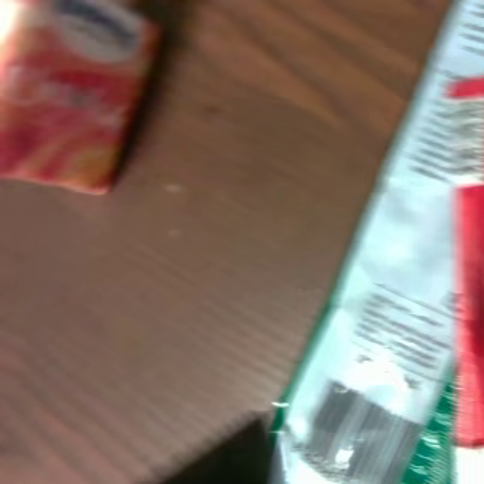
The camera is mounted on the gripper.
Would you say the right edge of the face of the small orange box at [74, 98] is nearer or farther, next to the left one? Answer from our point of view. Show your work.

Normal (right, down, forward): [0.75, 0.33, -0.58]
Result: farther

